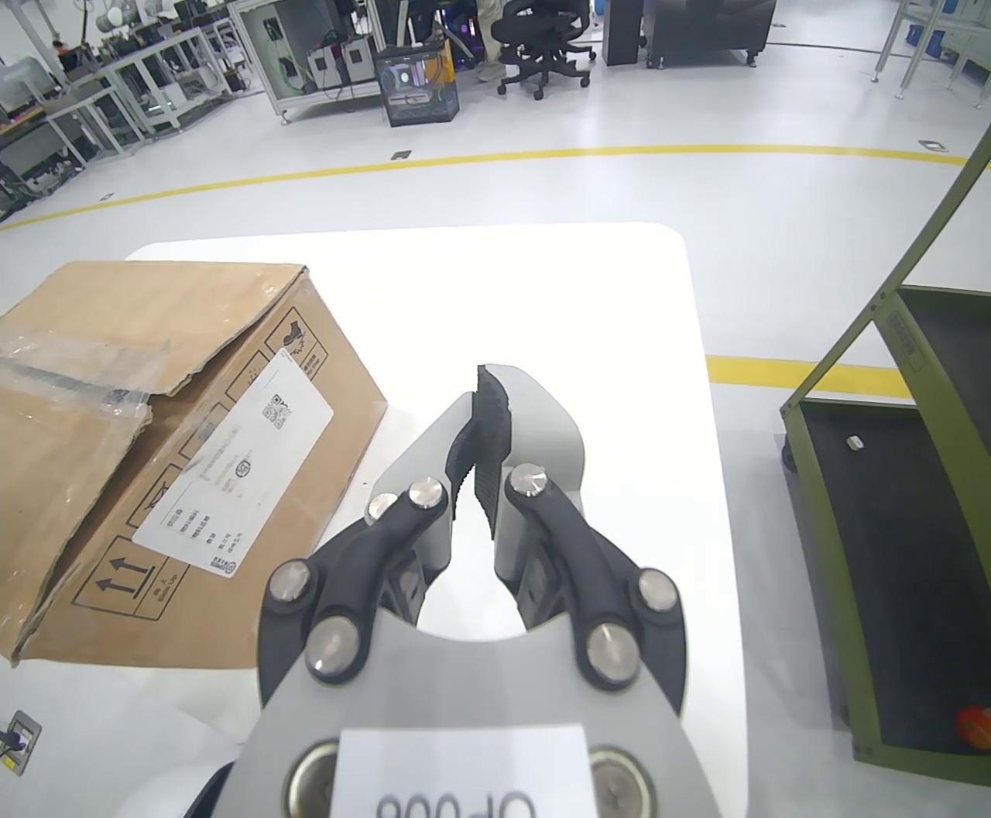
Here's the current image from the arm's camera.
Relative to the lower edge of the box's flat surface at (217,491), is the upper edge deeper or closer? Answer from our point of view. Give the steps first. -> Normal (right, down, forward): (0.95, 0.18, -0.26)
Result: Closer
